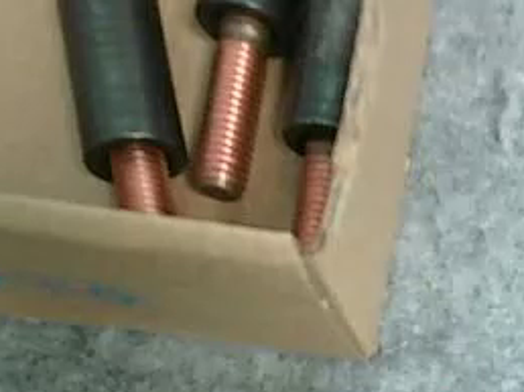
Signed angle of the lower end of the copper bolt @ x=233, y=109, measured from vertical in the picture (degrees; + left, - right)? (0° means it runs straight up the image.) 10
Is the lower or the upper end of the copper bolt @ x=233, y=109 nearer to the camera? lower
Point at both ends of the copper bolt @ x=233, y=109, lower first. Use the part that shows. x=217, y=199 and x=249, y=14
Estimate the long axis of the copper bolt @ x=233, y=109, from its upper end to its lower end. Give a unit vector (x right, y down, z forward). (-0.21, 0.96, -0.16)
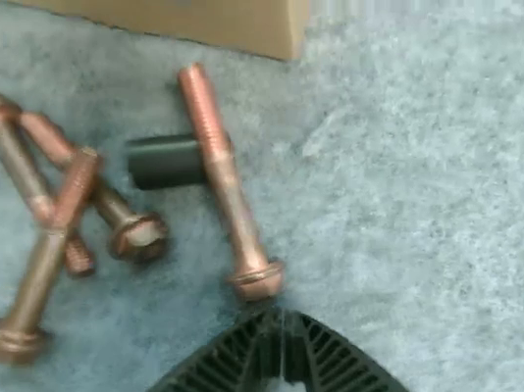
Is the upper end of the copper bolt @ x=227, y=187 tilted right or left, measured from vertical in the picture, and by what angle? 17° left
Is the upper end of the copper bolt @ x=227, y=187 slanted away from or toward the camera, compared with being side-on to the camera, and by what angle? 12° away
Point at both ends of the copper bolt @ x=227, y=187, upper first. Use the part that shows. x=189, y=65 and x=262, y=299
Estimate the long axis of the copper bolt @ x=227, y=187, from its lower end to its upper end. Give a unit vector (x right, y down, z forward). (-0.29, -0.95, 0.15)
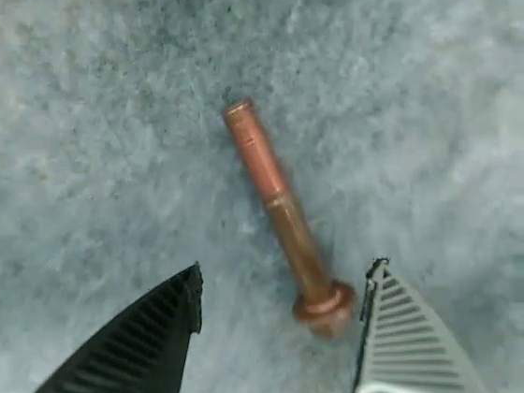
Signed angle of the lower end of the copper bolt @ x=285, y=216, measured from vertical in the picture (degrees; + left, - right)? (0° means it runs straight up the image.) -24
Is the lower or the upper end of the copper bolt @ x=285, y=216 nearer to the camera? upper
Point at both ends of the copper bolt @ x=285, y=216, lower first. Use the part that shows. x=337, y=334 and x=234, y=103
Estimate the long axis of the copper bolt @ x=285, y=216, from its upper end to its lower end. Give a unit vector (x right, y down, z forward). (0.41, 0.89, 0.20)
